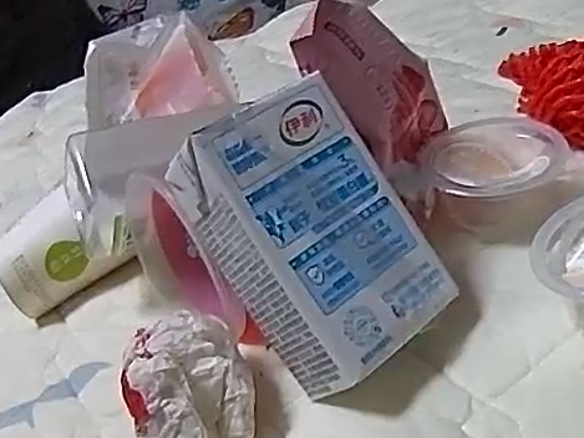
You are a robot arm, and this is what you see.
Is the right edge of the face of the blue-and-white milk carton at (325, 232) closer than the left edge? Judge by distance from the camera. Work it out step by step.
Normal (right, down, forward): x=0.38, y=-0.32, z=-0.87
Result: No.
